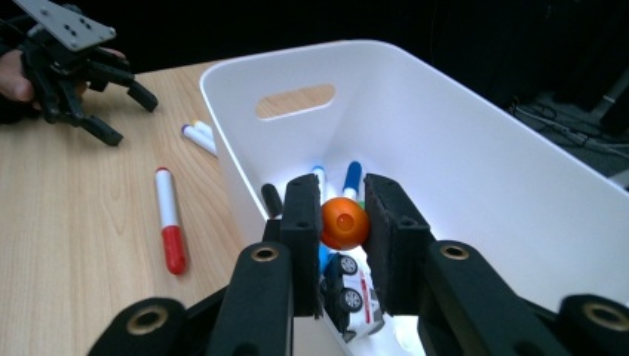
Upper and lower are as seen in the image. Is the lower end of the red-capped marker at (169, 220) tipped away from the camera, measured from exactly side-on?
No.
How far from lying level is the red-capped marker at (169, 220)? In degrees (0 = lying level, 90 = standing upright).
4 degrees.
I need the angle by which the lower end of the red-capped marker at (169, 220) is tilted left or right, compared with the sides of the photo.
8 degrees right.
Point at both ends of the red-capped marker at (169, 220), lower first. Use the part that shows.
(177, 274) and (161, 166)
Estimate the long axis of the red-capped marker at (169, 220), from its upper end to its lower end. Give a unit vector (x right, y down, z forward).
(0.38, 0.72, -0.58)
